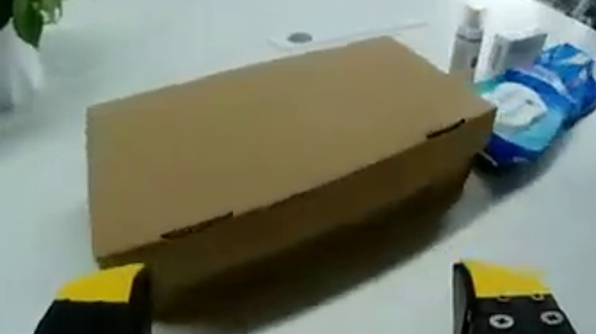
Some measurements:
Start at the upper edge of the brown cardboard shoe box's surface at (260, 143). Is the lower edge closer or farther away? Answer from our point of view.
Closer

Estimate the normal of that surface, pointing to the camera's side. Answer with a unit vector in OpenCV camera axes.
x=-0.01, y=-0.72, z=-0.70

